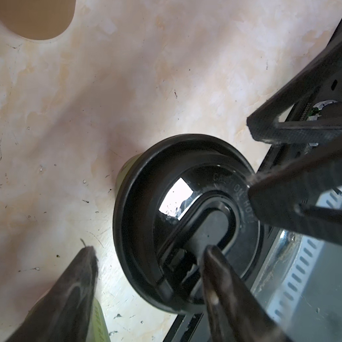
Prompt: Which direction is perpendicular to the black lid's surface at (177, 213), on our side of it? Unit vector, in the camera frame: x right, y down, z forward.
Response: (0.35, 0.05, -0.93)

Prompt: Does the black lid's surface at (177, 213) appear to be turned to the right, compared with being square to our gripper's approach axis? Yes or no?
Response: yes

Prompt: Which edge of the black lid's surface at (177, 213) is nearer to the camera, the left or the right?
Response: the left edge

